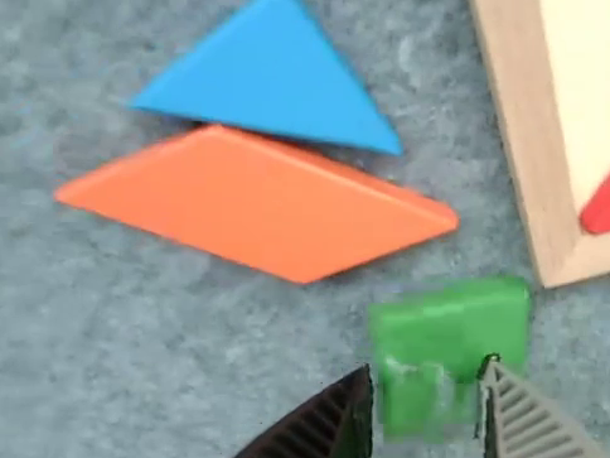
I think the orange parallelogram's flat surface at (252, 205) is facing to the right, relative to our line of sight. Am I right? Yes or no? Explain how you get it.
Normal (right, down, forward): x=-0.10, y=0.43, z=-0.90
Result: No.
